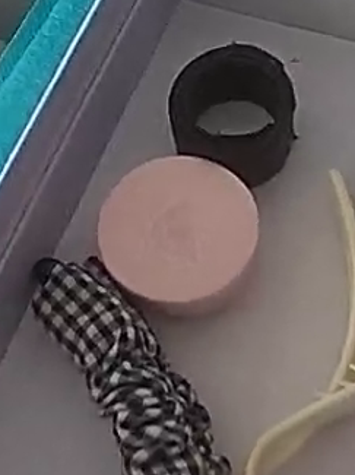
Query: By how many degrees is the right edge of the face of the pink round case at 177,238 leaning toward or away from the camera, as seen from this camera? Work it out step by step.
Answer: Normal (right, down, forward): [-0.08, -0.36, -0.93]
Result: toward by 5 deg
